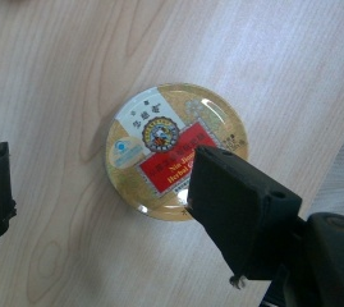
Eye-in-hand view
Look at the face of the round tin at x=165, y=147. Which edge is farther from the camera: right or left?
The right edge.
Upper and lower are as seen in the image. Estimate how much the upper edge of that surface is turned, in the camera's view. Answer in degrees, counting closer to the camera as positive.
2
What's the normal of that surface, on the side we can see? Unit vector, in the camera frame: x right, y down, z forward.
[0.20, 0.06, -0.98]
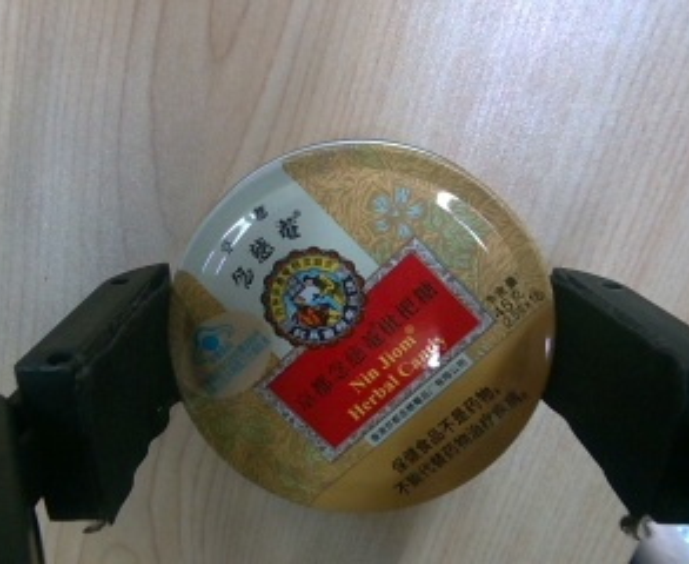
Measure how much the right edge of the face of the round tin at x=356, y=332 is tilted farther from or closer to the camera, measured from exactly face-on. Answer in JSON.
{"direction": "farther", "degrees": 3}
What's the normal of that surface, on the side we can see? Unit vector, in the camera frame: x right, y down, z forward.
[0.04, 0.21, -0.98]
